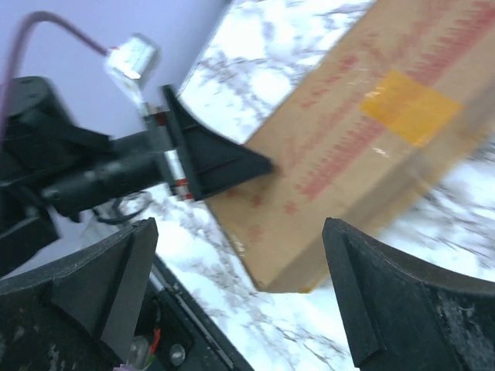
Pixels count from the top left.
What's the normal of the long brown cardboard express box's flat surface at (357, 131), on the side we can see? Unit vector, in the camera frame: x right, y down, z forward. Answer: (-0.56, -0.23, -0.79)
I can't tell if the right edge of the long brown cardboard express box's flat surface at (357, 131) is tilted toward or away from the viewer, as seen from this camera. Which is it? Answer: Toward
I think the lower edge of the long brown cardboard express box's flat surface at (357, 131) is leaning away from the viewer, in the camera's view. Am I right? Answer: No
